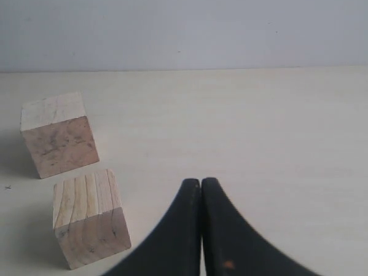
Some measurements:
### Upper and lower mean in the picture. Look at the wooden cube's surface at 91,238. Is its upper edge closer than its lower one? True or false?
True

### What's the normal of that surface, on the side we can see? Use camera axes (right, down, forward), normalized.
(0.36, 0.50, -0.79)

